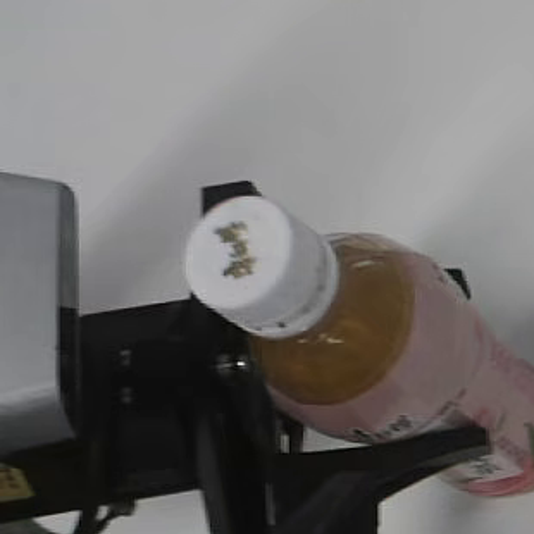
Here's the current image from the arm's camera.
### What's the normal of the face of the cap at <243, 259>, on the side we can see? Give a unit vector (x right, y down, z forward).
(-0.47, -0.26, -0.84)

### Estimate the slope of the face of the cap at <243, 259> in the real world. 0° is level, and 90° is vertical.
12°

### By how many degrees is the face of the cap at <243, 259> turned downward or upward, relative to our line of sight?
Upward by 18°

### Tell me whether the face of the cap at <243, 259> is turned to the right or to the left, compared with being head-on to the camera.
To the left

